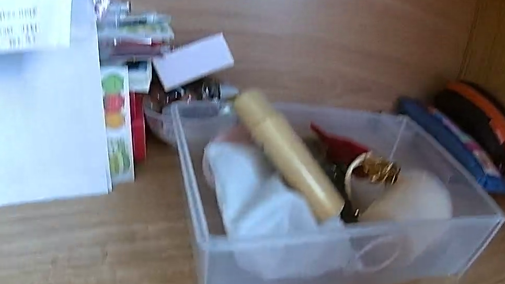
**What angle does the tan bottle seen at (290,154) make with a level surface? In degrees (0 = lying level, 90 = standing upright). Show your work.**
Ends: upper (241,94); lower (336,218)
Axis, lower to upper (right, down, forward): (-0.61, -0.78, 0.13)
Up: (0.15, -0.87, -0.46)
Result: 32 degrees.

